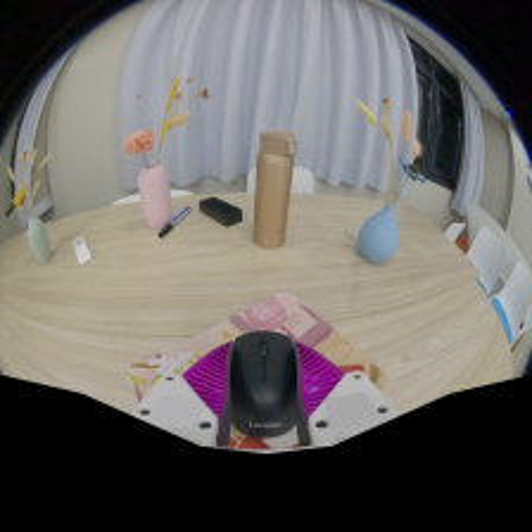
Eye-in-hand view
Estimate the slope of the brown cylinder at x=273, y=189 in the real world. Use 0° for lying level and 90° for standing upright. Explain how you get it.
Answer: Ends: upper x=278, y=130; lower x=267, y=248
Axis, lower to upper (right, down, forward): x=0.07, y=-0.77, z=-0.63
Up: x=0.08, y=-0.77, z=-0.64
Result: 89°
